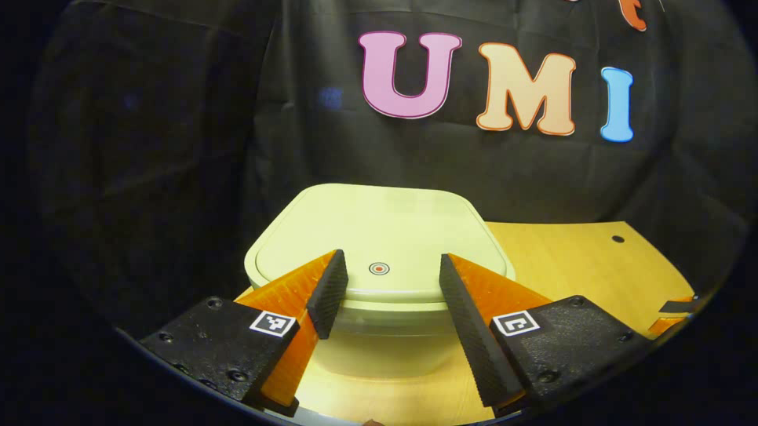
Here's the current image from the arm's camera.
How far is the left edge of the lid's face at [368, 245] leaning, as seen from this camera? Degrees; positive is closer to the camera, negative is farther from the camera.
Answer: 3
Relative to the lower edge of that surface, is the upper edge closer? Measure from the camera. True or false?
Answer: false
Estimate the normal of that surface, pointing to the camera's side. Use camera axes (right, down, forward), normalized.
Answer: [0.05, -0.85, -0.53]
